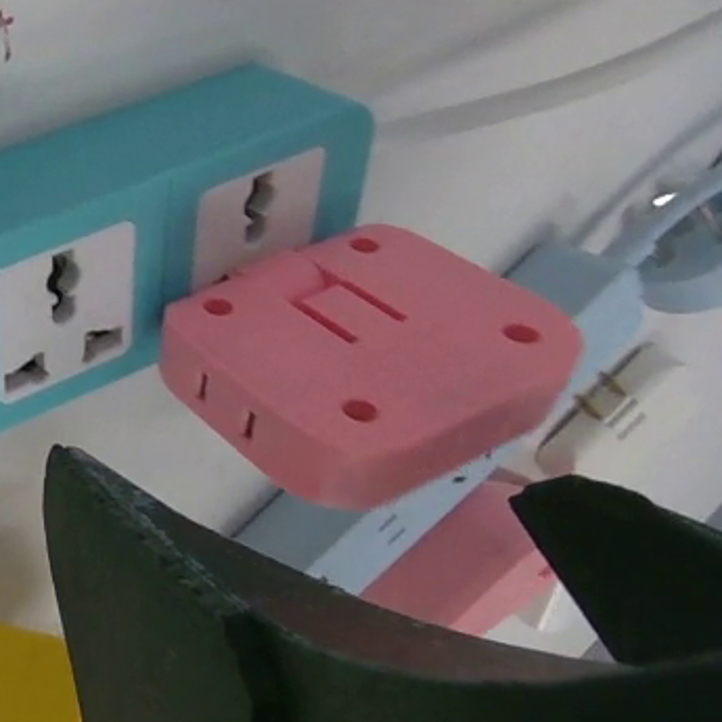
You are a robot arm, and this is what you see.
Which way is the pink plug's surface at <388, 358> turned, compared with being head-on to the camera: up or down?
up

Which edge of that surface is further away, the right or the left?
right

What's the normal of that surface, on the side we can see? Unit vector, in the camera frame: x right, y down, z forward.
x=0.21, y=-0.76, z=-0.62

